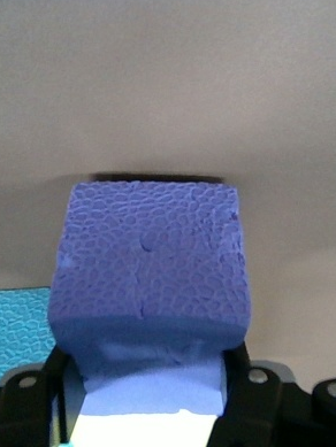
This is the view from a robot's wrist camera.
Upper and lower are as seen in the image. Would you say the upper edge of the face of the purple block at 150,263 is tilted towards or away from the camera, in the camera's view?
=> away
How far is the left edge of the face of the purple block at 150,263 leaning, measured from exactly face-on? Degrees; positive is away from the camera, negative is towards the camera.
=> 2
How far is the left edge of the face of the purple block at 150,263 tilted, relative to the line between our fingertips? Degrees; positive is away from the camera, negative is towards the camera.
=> -2
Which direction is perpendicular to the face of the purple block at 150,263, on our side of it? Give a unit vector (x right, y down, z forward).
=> (0.00, -0.66, -0.75)
